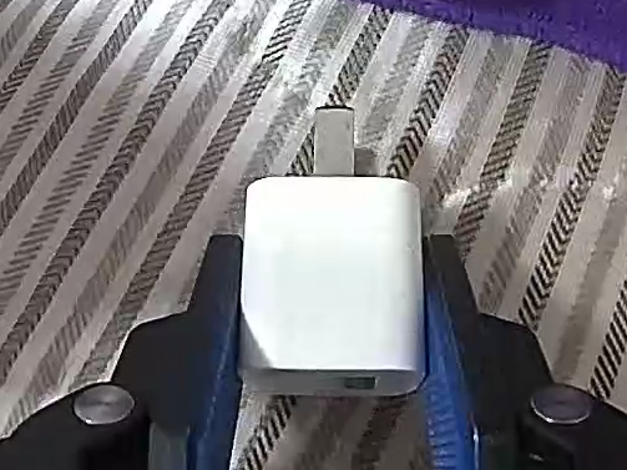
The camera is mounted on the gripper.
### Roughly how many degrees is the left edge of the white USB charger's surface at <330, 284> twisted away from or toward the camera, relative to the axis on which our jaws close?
0 deg

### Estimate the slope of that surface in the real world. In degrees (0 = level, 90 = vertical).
4 deg

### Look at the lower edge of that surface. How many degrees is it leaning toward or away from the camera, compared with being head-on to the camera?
Toward by 15 deg

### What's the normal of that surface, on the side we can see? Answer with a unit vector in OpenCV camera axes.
[-0.01, -0.32, -0.95]

